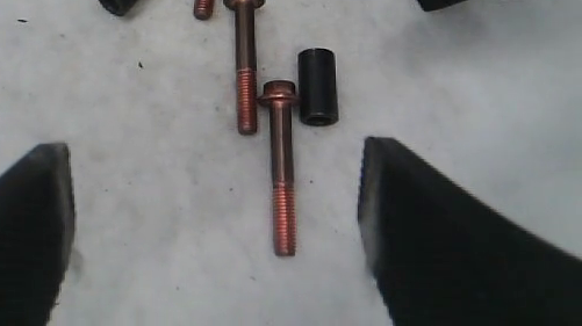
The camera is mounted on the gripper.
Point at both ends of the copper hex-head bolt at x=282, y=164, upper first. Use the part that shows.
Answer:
x=279, y=80 and x=285, y=255
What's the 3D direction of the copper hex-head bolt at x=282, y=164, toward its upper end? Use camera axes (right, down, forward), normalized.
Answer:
[-0.02, -0.99, 0.16]
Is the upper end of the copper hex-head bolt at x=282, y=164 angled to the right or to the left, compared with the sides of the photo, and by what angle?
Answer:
Left by 2°.
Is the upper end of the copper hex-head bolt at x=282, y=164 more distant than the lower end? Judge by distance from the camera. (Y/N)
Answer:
Y
